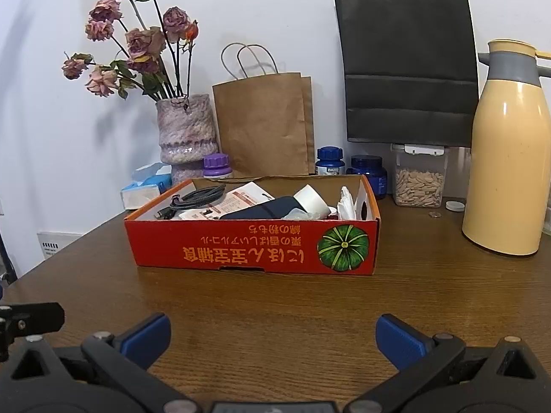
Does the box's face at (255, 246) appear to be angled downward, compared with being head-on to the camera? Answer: yes
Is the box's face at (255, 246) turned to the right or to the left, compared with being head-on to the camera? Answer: to the left
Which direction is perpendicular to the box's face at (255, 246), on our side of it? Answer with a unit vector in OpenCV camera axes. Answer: x=-0.18, y=0.36, z=-0.91
